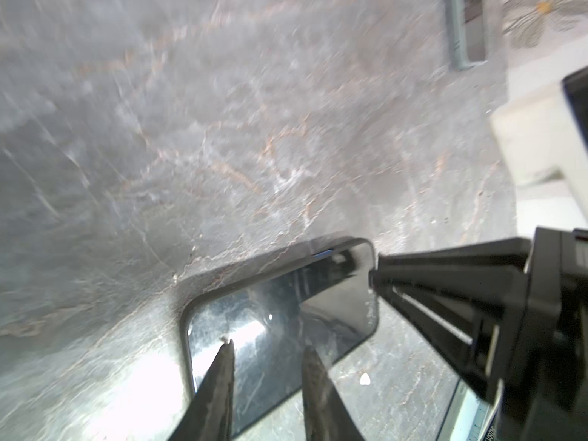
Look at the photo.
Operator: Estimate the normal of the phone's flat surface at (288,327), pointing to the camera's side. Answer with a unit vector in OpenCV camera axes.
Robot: [0.62, 0.02, -0.78]
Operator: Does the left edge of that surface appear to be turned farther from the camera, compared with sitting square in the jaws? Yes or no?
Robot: No
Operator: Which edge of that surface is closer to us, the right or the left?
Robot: Left
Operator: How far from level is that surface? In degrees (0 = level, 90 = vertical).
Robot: 1°
